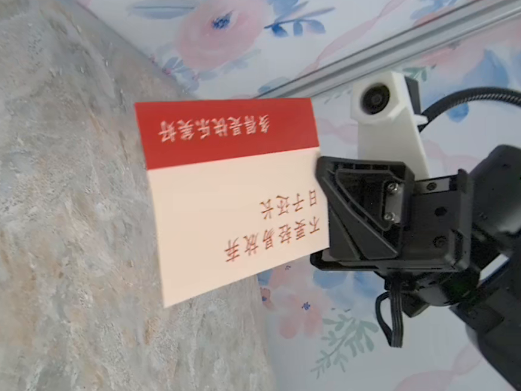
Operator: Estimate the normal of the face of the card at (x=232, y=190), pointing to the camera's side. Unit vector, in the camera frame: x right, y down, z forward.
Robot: [0.77, -0.07, -0.63]
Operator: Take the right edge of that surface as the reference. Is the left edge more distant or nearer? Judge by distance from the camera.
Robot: Nearer.
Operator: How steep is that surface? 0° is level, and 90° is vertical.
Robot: 28 degrees.
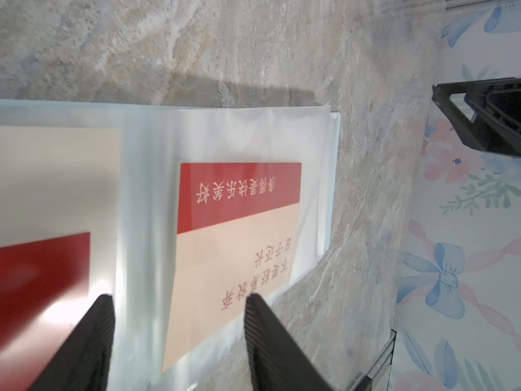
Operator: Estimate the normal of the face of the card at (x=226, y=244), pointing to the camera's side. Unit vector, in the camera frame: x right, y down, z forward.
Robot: [0.84, 0.21, -0.50]
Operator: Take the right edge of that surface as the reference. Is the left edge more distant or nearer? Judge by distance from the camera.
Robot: Nearer.
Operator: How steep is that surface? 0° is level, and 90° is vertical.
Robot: 2 degrees.
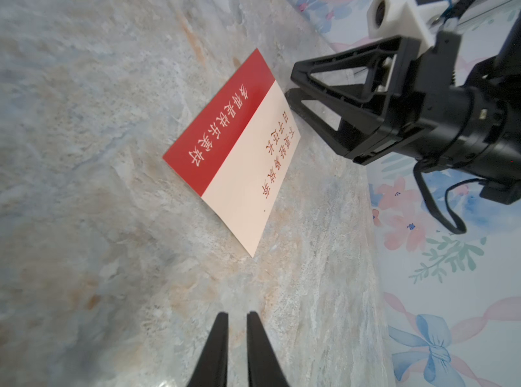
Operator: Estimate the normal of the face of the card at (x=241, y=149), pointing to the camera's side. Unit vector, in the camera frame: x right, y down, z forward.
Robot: [0.76, -0.18, -0.63]
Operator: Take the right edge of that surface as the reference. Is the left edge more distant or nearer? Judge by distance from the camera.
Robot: Nearer.
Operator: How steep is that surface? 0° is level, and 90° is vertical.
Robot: 1 degree.
